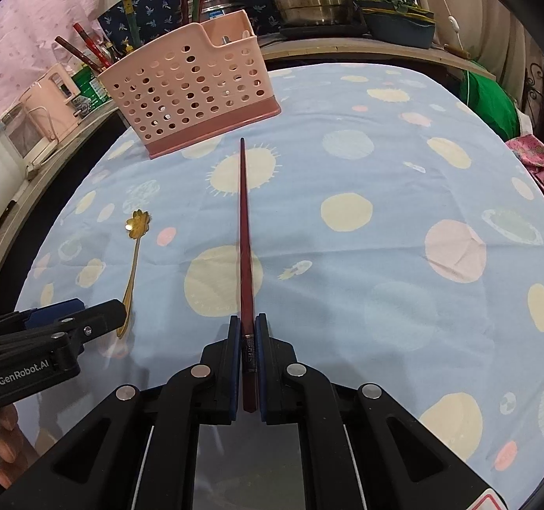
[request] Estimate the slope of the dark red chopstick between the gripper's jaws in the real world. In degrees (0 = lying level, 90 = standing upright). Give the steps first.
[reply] Ends: lower <251, 412>; upper <241, 138>
Axis, upper to lower (right, down, forward): [0.09, 0.80, -0.59]
Up: [-0.22, -0.54, -0.81]
Result: 2°
